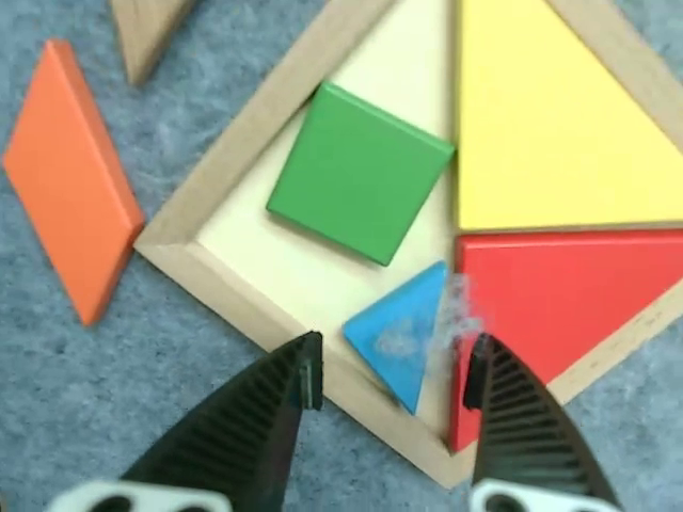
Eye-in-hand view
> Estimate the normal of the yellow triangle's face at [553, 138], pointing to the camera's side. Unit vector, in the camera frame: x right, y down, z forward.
(-0.04, 0.32, -0.95)
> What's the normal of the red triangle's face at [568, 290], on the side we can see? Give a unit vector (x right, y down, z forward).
(-0.03, 0.34, -0.94)
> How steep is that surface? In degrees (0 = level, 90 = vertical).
2°
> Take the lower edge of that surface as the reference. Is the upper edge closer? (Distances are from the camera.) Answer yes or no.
yes
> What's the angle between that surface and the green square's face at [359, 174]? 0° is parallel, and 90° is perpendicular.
2°
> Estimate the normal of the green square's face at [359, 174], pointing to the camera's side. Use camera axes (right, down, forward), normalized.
(-0.07, 0.34, -0.94)
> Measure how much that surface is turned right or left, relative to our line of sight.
left by 2°
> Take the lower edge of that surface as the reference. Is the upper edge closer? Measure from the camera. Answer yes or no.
yes
